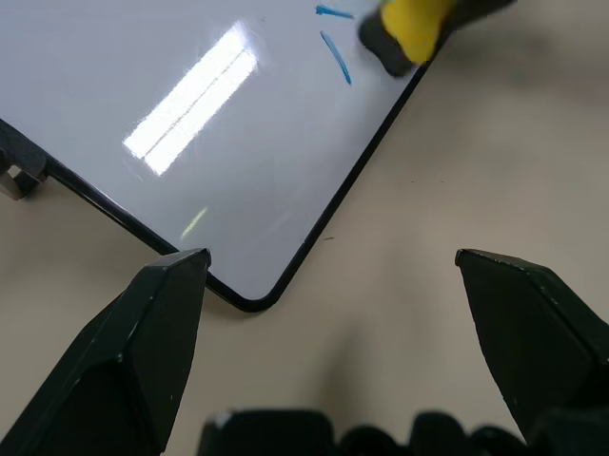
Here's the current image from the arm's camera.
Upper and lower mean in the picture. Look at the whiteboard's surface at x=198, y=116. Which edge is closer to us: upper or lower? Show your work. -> Normal (right, down, forward): (0.42, -0.13, -0.90)
Result: lower
